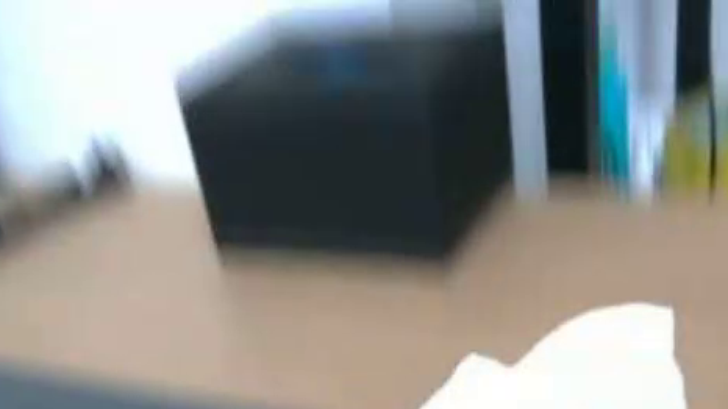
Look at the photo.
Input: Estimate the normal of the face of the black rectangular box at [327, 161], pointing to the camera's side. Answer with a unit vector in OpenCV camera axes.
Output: x=-0.48, y=0.41, z=-0.78
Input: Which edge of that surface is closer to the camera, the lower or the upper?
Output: upper
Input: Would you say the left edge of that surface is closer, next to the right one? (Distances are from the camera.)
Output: no
